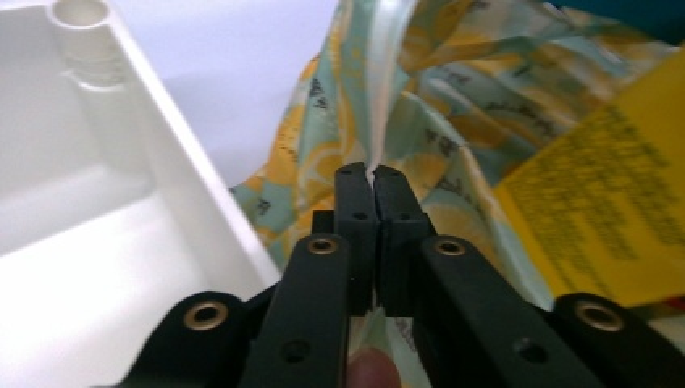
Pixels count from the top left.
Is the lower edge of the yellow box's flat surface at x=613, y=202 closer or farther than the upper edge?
farther
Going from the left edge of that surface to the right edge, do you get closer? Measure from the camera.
yes
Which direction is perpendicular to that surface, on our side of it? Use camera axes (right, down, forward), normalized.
(-0.86, 0.25, -0.45)
